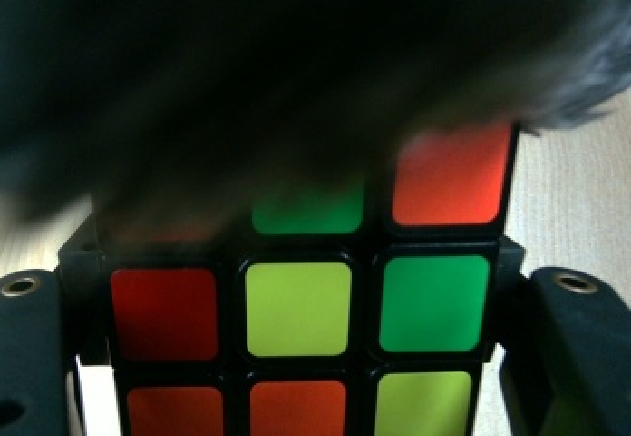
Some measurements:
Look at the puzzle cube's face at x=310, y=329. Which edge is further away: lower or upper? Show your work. Normal (right, down, forward): x=0.14, y=0.17, z=-0.98
Result: lower
